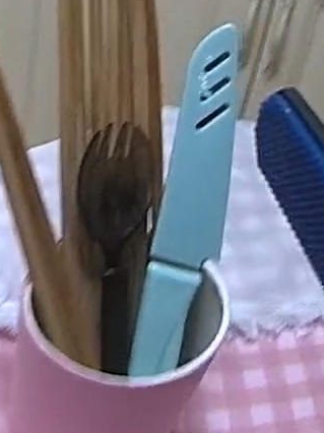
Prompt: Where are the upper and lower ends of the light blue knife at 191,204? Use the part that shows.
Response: 222,21 and 147,381

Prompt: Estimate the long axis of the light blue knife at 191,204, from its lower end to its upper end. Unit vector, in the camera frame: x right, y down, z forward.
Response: x=0.17, y=-0.96, z=-0.24

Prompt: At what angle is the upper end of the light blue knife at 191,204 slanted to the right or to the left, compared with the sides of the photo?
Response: 12 degrees to the right.

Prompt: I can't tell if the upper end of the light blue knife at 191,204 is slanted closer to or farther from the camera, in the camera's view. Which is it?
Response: Closer to the camera.

